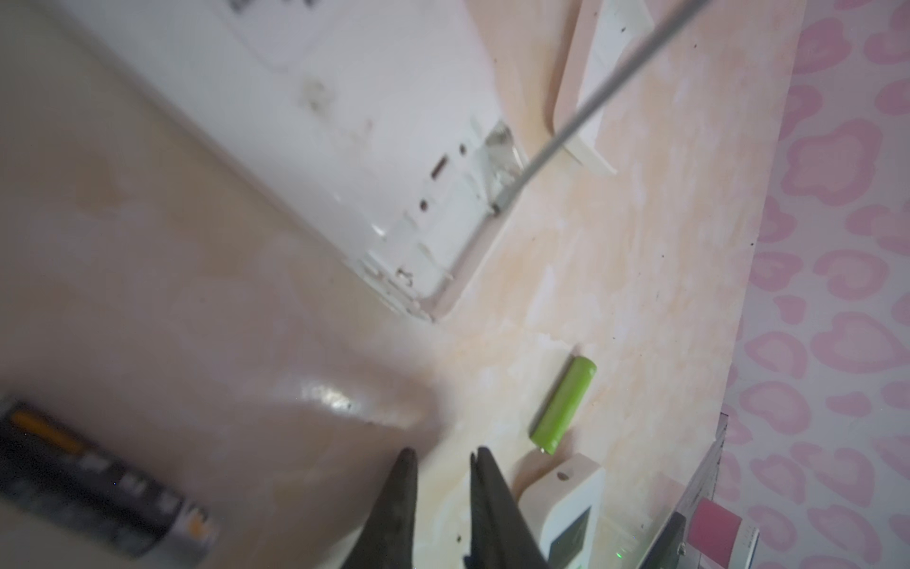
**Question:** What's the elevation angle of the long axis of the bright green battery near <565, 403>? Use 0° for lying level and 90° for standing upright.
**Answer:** 2 degrees

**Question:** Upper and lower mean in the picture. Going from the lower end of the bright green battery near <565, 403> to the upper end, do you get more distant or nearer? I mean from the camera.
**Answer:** more distant

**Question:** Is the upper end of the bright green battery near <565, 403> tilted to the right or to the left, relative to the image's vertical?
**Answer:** right

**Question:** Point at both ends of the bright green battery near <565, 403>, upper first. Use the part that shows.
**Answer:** <587, 358> and <541, 449>

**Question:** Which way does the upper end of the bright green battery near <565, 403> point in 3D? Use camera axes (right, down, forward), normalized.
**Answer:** [0.55, -0.80, 0.24]

